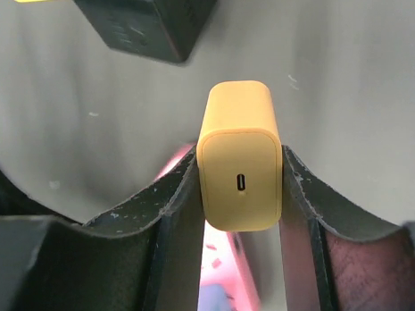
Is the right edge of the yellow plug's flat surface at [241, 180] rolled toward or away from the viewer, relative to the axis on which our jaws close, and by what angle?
Away by 2 degrees
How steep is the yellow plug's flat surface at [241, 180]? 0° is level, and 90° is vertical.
21 degrees
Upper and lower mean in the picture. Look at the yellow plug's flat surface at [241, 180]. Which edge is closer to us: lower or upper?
Upper
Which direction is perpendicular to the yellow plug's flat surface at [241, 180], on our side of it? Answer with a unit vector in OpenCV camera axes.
(-0.06, 0.52, -0.85)
